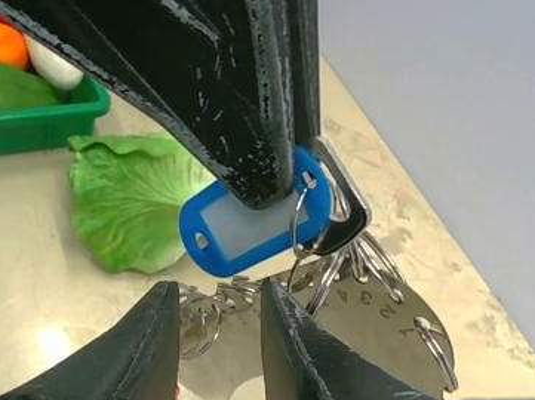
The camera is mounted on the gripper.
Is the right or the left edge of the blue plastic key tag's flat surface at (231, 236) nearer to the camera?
right
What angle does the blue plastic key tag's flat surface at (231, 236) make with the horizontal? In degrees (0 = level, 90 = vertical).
74°
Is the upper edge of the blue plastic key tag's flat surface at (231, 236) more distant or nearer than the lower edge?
nearer
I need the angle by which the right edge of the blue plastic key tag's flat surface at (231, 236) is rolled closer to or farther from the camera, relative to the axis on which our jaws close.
36° closer
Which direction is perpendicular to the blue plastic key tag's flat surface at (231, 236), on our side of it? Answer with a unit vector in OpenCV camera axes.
(-0.53, 0.24, -0.82)
